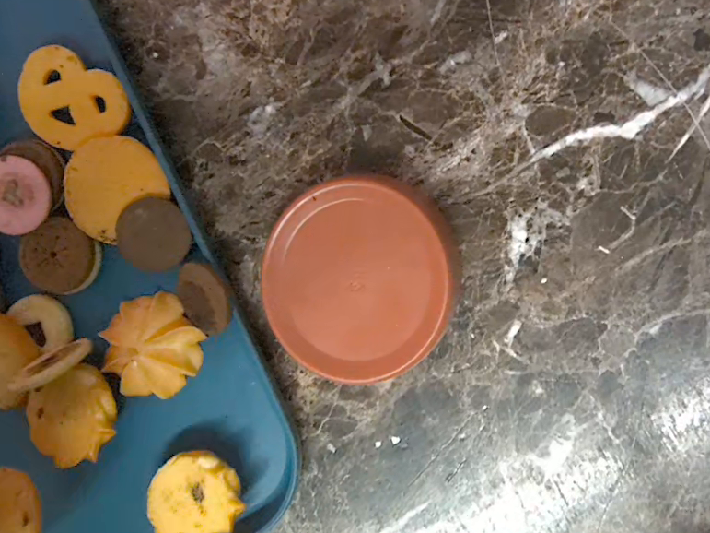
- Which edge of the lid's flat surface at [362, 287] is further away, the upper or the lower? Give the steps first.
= Normal (right, down, forward): x=-0.27, y=0.13, z=-0.96
Result: Lower.
